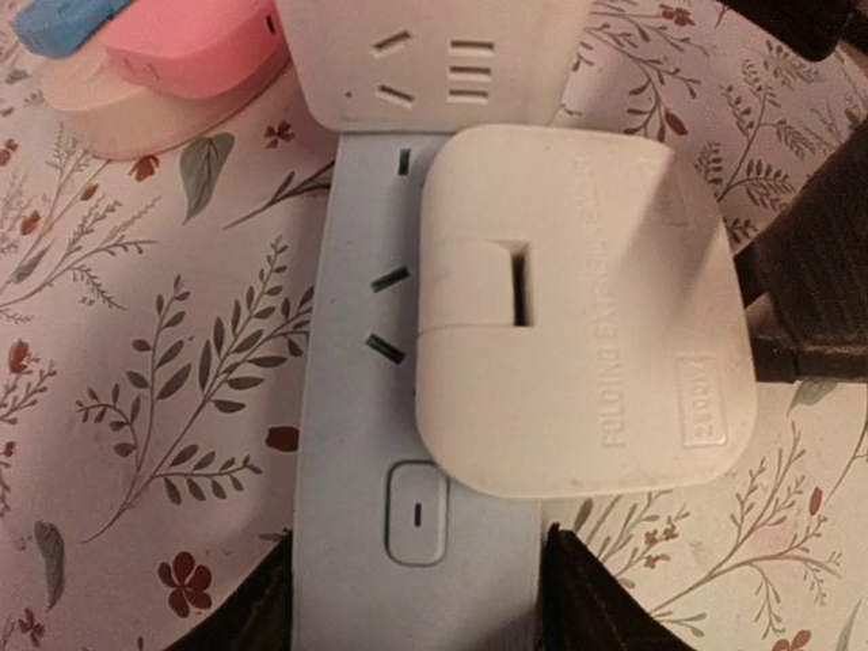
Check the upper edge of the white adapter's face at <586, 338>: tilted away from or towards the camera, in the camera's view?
away from the camera
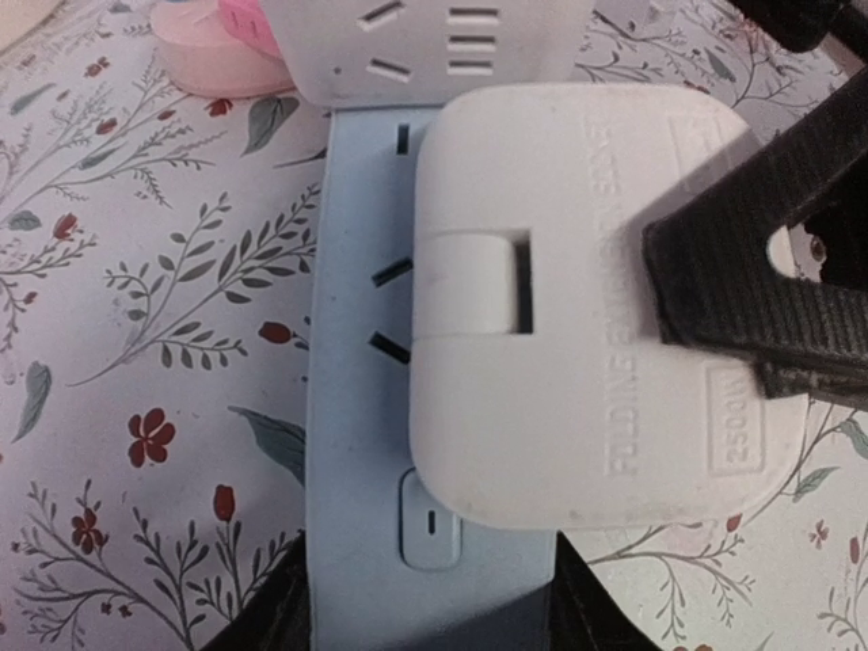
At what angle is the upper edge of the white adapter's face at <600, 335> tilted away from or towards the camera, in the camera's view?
8 degrees away from the camera
